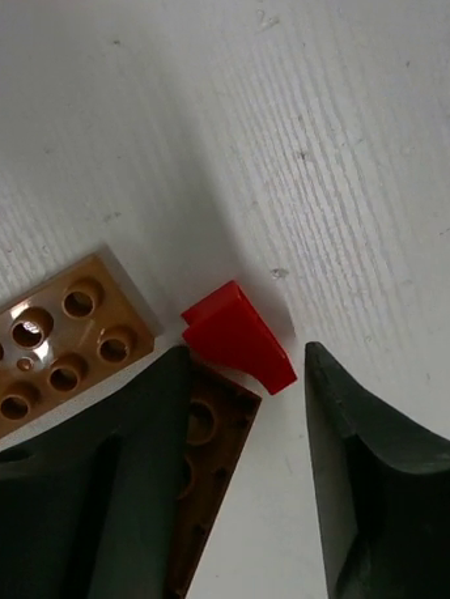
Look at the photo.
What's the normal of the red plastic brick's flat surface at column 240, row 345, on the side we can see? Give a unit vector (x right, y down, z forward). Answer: (0.04, 0.42, -0.91)
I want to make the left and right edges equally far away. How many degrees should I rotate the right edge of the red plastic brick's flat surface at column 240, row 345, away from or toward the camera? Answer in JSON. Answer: {"turn": "toward", "degrees": 4}
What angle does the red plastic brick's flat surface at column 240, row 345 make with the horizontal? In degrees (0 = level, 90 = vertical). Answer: 6 deg
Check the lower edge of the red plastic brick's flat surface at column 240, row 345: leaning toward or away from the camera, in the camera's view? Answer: Away
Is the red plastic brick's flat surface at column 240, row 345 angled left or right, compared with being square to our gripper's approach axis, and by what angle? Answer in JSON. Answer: {"direction": "right", "degrees": 7}
